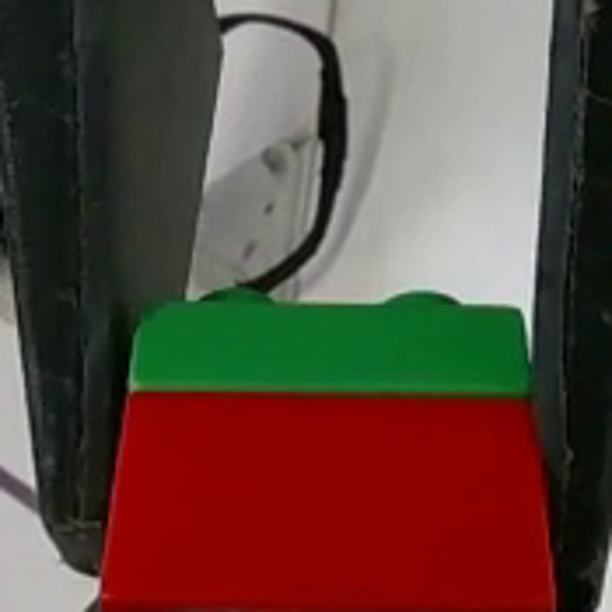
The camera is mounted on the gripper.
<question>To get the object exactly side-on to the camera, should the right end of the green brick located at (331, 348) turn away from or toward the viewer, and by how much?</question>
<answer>0°.</answer>
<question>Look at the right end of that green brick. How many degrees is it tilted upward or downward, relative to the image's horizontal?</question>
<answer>Down by 1°.</answer>
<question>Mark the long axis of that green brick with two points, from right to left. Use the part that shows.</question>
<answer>(530, 353) and (131, 343)</answer>
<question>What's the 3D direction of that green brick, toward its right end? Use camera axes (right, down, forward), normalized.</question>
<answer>[1.00, 0.02, -0.01]</answer>
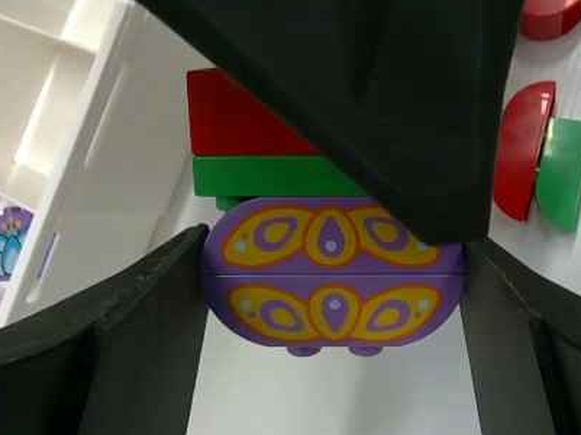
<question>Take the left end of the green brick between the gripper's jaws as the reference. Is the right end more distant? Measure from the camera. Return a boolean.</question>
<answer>False</answer>
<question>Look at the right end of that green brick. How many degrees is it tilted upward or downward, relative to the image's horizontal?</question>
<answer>Down by 2°.</answer>
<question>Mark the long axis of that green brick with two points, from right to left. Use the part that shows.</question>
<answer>(364, 180) and (192, 174)</answer>
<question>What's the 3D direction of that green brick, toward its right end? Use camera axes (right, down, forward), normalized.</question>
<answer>[0.94, 0.05, -0.35]</answer>
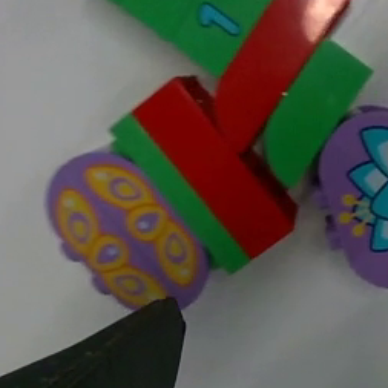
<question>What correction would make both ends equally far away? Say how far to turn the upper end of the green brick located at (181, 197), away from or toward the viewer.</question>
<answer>Turn it away from the viewer by 2°.</answer>
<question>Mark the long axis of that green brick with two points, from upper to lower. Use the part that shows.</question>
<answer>(117, 121) and (240, 268)</answer>
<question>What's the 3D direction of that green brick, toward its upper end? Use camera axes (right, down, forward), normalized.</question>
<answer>[-0.63, -0.78, -0.04]</answer>
